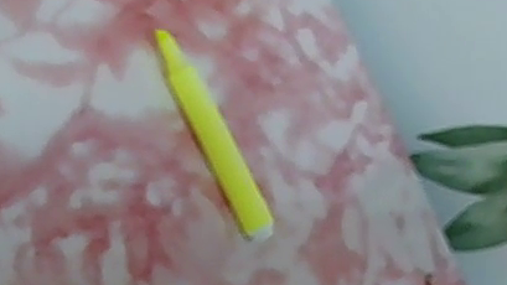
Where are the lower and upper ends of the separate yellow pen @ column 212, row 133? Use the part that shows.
column 265, row 238 and column 158, row 30

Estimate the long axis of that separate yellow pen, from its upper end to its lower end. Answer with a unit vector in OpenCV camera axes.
[0.45, 0.89, -0.11]

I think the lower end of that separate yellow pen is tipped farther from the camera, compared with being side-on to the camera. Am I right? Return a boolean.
false

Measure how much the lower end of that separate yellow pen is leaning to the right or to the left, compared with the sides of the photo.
right by 27 deg

